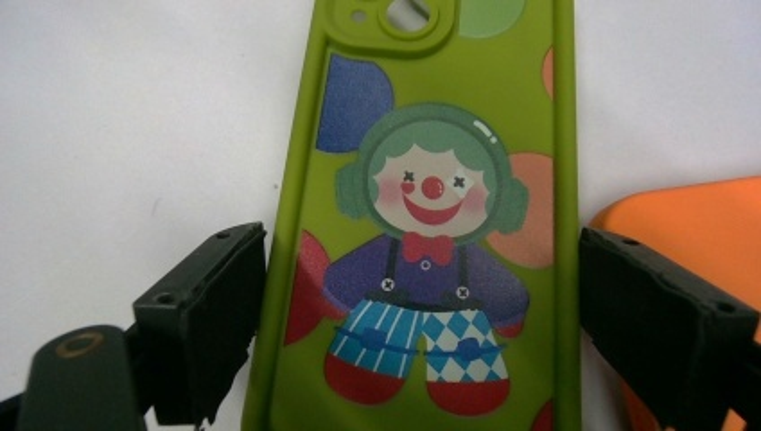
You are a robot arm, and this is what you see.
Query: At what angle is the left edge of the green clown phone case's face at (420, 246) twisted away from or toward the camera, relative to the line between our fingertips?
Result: Away from the camera by 2°.
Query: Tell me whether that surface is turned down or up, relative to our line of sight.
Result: Up.
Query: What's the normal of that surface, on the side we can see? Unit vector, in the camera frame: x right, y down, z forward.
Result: x=-0.03, y=-0.25, z=-0.97
